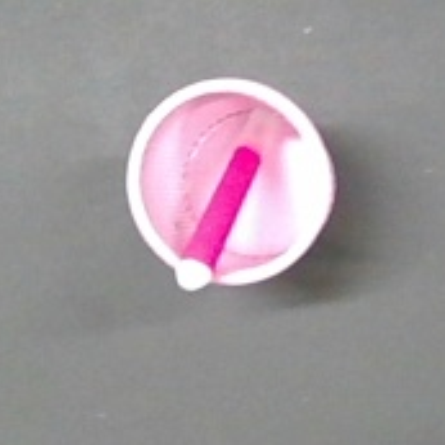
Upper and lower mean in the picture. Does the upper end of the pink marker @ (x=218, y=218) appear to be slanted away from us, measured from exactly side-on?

Yes.

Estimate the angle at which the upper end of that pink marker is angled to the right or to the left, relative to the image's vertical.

Right by 25 degrees.

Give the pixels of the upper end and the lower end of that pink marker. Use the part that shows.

(x=252, y=147) and (x=185, y=288)

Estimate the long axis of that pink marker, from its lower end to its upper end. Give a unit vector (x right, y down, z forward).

(0.33, -0.68, 0.65)

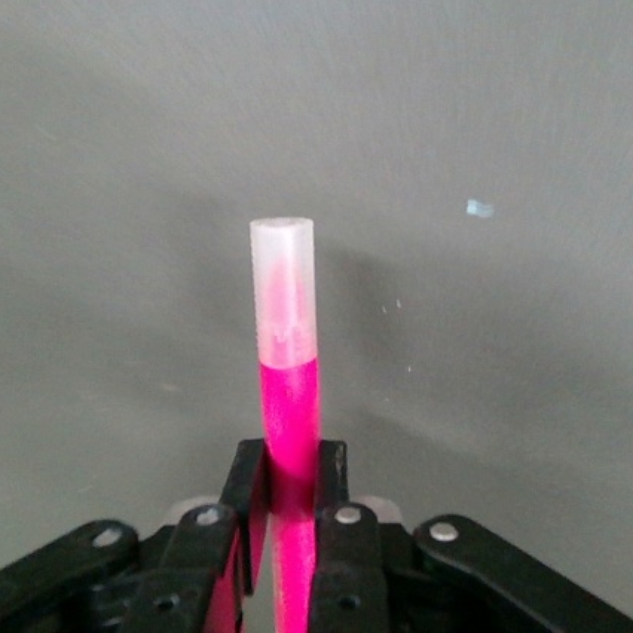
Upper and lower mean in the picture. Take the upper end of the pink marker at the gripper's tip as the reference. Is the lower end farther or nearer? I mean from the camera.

Farther.

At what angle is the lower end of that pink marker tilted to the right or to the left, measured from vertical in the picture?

Right by 2 degrees.

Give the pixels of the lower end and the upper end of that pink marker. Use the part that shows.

(x=297, y=632) and (x=283, y=218)

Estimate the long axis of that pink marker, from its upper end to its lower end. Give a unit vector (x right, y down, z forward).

(0.02, 0.96, 0.27)

